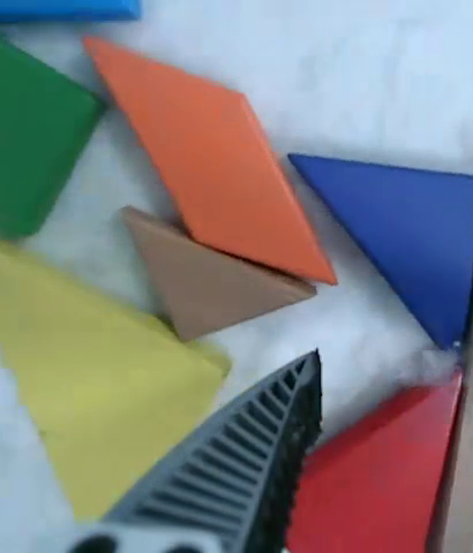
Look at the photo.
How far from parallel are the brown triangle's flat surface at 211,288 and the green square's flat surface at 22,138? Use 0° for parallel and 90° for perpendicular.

11°.

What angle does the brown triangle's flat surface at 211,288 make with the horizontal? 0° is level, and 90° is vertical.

11°.

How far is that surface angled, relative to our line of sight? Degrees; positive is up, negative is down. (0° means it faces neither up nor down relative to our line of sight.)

-19

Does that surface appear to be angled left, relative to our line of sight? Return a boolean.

True

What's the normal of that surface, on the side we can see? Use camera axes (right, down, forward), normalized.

(-0.30, 0.28, -0.91)

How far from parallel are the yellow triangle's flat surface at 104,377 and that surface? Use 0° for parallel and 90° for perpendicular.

9°.

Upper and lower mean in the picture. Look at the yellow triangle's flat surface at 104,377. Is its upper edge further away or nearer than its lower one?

Nearer.

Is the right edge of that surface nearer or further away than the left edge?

Nearer.

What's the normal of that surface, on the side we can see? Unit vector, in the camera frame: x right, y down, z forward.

(-0.16, 0.25, -0.96)

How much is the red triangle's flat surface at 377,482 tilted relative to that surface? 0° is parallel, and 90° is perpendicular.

4°.

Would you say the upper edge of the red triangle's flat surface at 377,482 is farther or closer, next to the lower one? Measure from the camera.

Closer.

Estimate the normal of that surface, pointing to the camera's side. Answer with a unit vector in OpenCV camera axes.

(-0.10, 0.26, -0.96)

